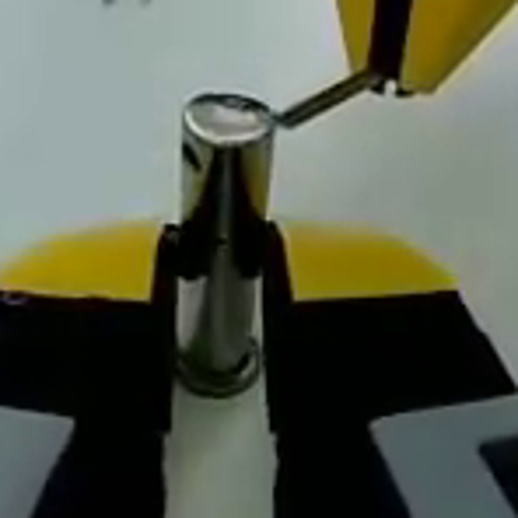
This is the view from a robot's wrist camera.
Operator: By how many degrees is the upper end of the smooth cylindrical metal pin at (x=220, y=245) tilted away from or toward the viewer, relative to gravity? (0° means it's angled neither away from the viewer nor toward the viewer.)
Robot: Away from the viewer by 3 deg
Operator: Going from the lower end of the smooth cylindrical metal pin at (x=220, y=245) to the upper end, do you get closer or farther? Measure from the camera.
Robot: Closer
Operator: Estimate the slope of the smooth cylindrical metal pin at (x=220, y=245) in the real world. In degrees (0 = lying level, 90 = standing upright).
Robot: 87 deg
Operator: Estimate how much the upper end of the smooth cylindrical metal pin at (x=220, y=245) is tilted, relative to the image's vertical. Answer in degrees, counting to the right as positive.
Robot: 3
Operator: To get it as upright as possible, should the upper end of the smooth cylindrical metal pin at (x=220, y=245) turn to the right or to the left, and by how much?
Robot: Turn it to the right by 1 deg
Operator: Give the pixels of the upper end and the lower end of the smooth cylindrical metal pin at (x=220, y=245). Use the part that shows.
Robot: (x=228, y=95) and (x=211, y=392)
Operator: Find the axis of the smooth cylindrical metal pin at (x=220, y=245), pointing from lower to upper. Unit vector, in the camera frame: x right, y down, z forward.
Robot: x=0.06, y=-0.72, z=-0.70
